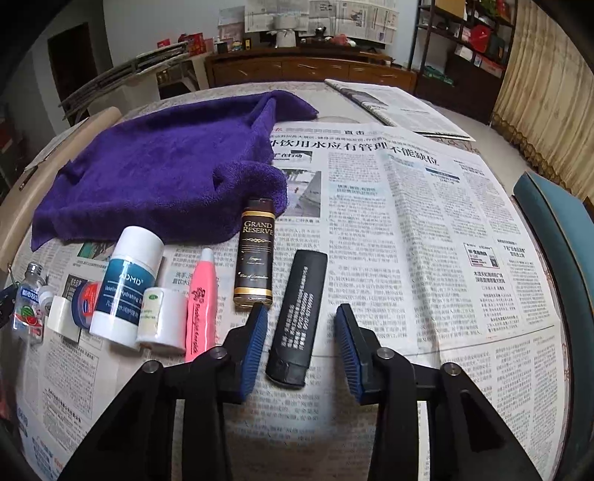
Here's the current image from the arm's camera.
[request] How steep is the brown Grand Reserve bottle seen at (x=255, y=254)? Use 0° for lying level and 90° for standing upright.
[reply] 6°
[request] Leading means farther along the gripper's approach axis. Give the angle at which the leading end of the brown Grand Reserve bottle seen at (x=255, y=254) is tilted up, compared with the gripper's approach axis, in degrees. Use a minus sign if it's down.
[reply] 48
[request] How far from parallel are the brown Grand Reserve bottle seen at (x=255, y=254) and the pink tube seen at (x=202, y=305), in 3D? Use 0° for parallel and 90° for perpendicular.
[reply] 9°
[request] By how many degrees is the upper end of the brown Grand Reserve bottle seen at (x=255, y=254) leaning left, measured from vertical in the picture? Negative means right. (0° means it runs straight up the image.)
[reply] -4
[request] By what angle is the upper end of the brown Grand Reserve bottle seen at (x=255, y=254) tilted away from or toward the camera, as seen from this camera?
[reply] 28° away
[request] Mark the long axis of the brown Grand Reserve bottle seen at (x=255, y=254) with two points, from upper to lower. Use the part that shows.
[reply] (x=260, y=198) and (x=253, y=311)
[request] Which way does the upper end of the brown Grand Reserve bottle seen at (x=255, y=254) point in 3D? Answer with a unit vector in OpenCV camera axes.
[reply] [-0.02, -0.86, 0.50]
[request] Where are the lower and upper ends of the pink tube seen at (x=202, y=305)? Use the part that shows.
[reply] (x=200, y=363) and (x=207, y=247)
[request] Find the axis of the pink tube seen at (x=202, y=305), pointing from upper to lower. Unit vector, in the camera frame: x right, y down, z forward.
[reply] [0.11, 0.79, -0.60]
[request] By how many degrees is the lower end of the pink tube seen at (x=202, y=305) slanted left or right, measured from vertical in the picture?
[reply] 4° left
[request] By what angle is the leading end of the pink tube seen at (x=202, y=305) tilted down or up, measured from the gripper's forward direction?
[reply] 41° up
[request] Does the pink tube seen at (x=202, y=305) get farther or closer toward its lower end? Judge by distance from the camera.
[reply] closer
